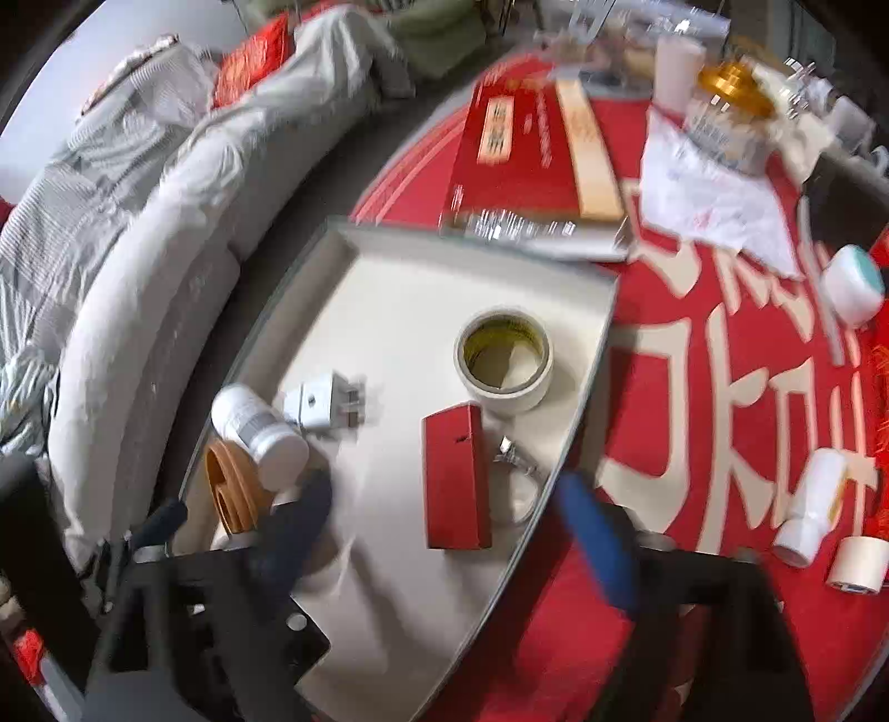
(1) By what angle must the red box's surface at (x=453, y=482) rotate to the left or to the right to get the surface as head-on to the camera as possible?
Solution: Turn it 36° right
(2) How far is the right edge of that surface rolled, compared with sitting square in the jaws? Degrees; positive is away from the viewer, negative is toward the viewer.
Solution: -37
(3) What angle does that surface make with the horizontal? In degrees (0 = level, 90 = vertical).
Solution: 24°
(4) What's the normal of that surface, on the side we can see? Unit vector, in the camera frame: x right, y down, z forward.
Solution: x=-0.61, y=-0.30, z=-0.73
